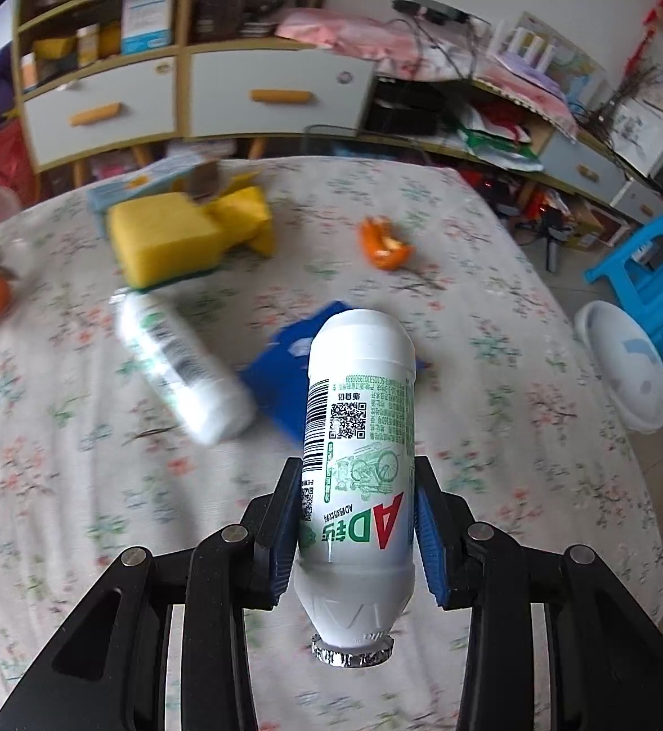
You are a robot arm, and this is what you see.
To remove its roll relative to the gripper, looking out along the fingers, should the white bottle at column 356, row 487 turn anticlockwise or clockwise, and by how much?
Turn it 3° anticlockwise.
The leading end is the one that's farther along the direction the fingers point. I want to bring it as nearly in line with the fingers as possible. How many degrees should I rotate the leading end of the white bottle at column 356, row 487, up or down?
Turn it 51° down.
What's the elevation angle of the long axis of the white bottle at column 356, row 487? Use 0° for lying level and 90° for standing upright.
4°.
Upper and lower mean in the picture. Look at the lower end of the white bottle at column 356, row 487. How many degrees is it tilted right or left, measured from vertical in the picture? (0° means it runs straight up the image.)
2° left.
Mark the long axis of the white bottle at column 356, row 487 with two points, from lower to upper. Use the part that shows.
column 349, row 662 and column 362, row 309
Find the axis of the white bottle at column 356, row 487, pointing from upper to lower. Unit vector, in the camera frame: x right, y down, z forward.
(-0.07, 0.90, -0.43)
